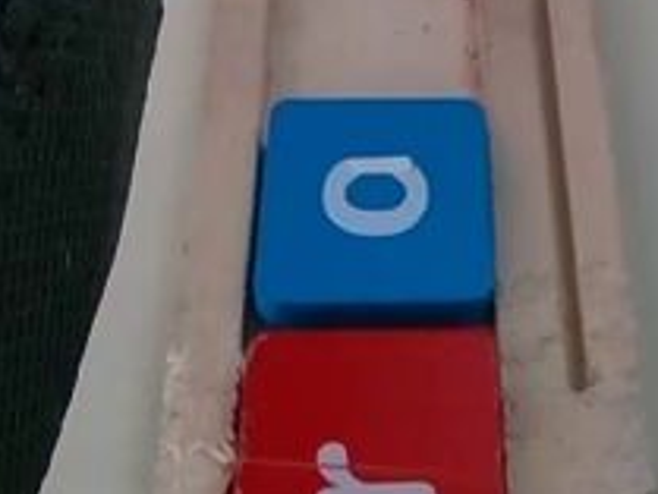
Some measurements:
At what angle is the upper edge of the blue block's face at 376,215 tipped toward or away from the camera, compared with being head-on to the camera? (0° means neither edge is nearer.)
away by 28°

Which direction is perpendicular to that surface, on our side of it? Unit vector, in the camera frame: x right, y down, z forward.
(-0.01, -0.45, -0.89)

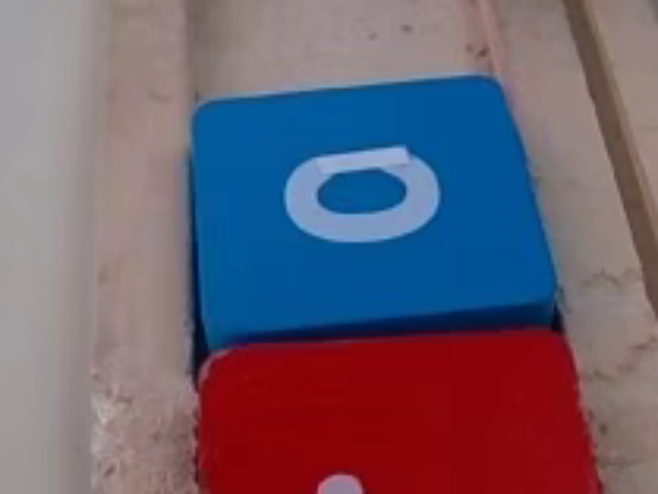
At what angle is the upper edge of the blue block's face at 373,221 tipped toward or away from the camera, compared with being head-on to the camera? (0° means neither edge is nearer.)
away by 49°

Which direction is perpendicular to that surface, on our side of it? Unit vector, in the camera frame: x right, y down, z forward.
(-0.02, -0.74, -0.67)

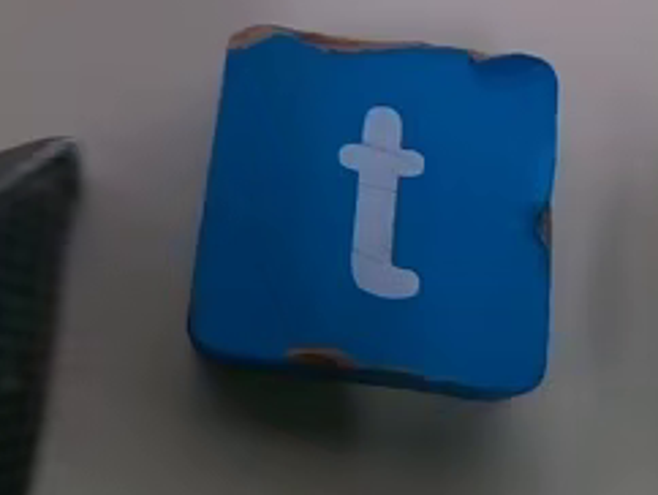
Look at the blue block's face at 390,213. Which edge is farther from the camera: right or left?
right

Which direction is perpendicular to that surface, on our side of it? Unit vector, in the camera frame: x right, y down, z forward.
(0.15, -0.22, -0.96)

